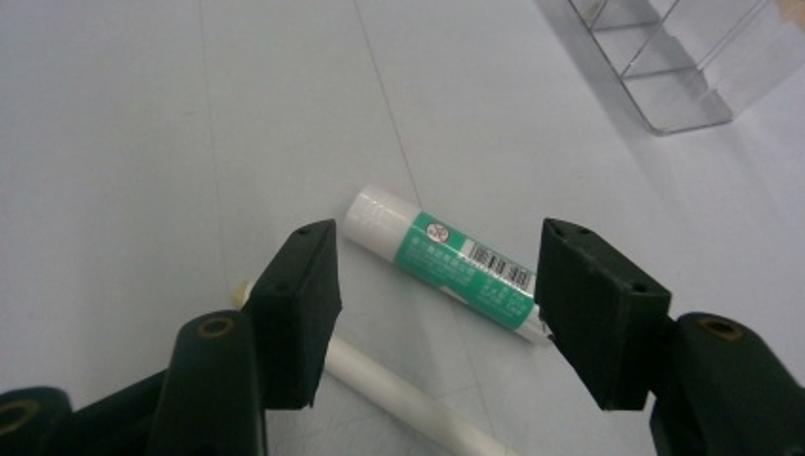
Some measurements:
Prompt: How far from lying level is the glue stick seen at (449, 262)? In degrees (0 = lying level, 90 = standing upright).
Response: 1 degree

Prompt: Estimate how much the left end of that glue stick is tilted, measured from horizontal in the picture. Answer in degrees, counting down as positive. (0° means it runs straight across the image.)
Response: -30

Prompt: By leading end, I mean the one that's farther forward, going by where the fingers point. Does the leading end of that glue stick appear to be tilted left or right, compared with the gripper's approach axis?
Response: Left

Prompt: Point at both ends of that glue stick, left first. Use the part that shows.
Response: (351, 205) and (554, 323)

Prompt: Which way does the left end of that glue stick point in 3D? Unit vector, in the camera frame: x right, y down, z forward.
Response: [-0.86, -0.50, 0.15]

